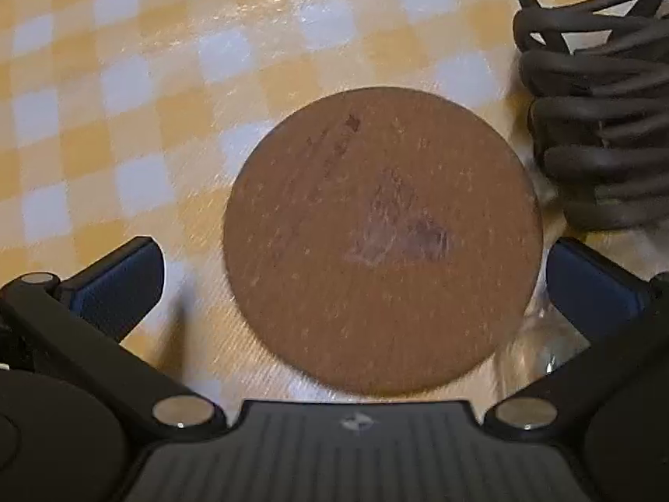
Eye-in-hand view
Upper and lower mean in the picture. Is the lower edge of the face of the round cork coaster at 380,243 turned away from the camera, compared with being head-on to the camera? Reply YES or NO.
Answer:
NO
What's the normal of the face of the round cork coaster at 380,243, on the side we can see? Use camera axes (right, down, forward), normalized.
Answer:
(-0.13, -0.20, -0.97)
